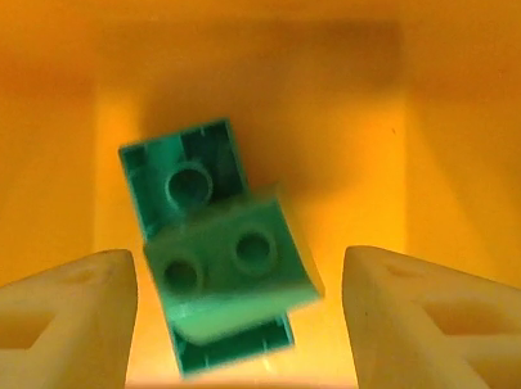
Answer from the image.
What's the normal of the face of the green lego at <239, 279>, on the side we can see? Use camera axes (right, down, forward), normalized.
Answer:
(0.10, 0.19, -0.98)
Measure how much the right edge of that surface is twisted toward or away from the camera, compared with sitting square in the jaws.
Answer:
3 deg away from the camera
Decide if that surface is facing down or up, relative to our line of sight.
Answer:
down
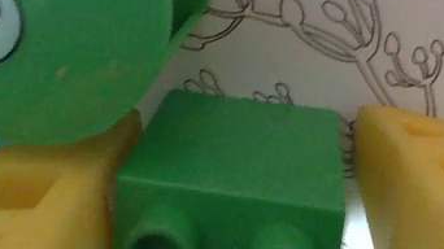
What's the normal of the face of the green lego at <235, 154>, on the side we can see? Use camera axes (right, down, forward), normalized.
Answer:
(0.07, -0.84, -0.53)
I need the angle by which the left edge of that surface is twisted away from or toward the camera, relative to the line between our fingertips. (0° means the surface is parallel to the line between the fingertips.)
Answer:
6 deg toward the camera
